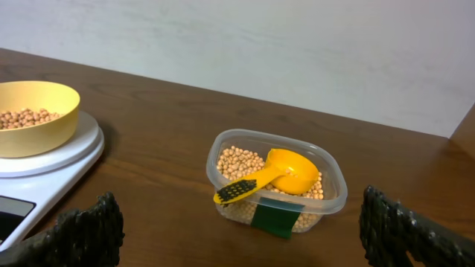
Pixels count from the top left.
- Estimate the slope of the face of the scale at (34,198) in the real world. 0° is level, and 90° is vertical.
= 5 degrees
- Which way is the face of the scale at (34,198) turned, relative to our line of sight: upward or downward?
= upward
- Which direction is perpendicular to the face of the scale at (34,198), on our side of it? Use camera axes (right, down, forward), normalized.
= (0.21, -0.79, -0.58)
